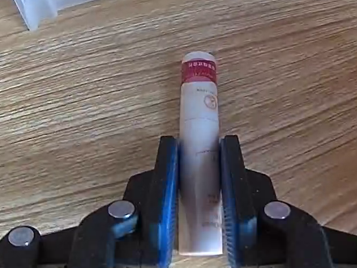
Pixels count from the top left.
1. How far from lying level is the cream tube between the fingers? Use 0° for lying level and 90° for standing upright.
4 deg
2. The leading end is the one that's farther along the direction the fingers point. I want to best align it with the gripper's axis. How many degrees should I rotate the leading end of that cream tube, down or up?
turn it 43 deg down
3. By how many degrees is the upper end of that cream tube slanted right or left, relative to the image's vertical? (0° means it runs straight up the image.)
1 deg left
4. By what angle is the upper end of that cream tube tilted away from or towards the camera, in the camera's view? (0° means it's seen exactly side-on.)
18 deg away
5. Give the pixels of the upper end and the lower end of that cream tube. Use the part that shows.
198,51 and 200,255
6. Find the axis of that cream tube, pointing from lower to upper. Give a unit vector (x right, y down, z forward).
[0.02, -0.94, 0.34]
